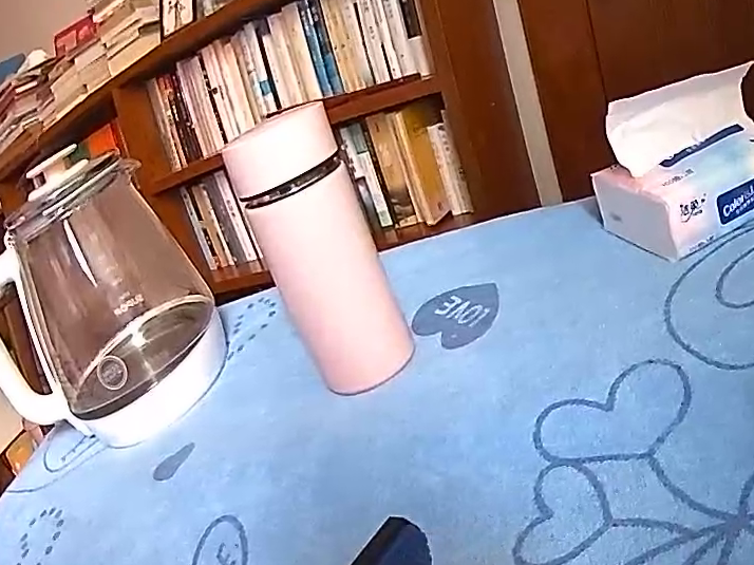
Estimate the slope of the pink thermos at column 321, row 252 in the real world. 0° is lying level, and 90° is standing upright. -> 89 deg
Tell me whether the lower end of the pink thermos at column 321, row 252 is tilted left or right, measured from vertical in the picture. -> Right
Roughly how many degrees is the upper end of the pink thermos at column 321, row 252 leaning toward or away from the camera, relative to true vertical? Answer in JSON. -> {"direction": "none", "degrees": 0}
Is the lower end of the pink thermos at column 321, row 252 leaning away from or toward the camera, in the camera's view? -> Away
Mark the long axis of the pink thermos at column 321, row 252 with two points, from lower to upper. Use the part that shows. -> column 378, row 386 and column 275, row 114
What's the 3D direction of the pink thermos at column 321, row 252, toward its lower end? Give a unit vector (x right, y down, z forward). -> [0.35, 0.87, 0.36]
